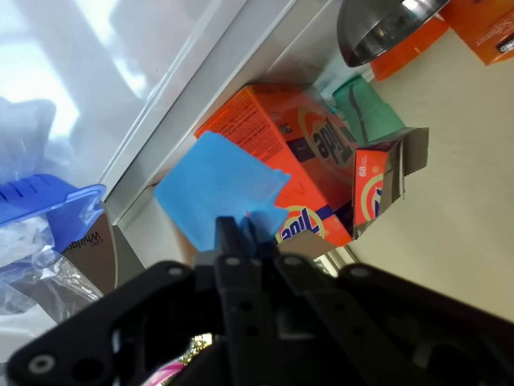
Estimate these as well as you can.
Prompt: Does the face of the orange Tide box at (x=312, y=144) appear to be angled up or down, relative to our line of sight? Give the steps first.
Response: Normal (right, down, forward): x=0.70, y=-0.50, z=-0.52
Result: up

